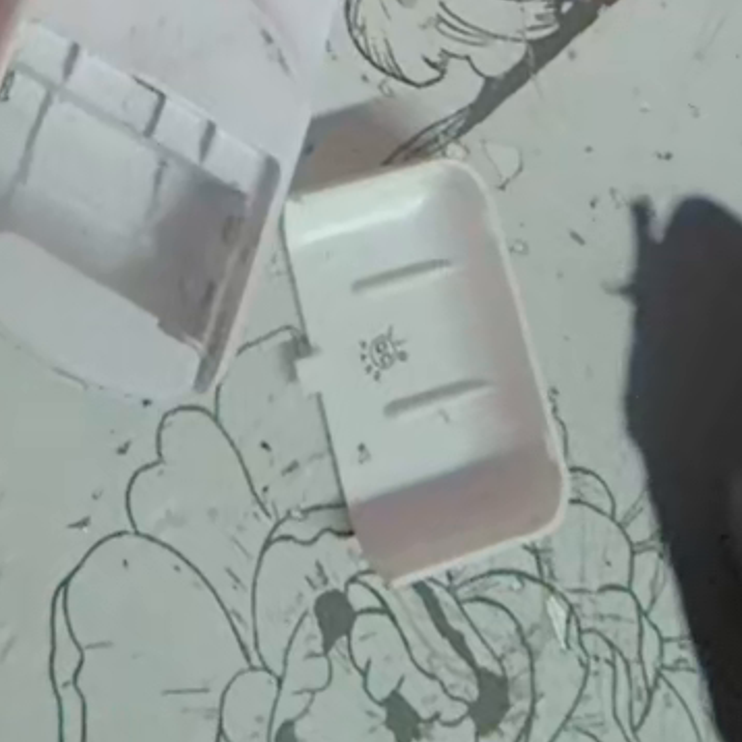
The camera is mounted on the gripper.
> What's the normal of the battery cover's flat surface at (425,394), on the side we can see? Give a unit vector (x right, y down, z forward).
[0.40, 0.11, -0.91]
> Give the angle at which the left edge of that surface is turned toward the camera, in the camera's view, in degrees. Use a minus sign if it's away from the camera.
25
